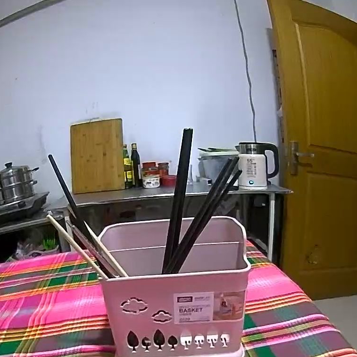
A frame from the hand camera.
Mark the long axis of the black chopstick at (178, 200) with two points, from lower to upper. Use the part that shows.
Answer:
(167, 274) and (189, 128)
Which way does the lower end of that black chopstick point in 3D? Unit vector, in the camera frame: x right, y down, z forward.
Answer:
x=-0.15, y=0.98, z=0.09
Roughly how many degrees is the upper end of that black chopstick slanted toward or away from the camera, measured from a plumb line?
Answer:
Away from the camera by 1 degree.
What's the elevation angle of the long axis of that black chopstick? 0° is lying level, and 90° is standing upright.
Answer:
77 degrees.
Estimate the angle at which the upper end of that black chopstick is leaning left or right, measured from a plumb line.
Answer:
Right by 13 degrees.
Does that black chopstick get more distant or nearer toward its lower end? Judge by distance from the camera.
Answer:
More distant.
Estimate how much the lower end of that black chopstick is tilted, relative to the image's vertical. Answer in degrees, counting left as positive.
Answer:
9
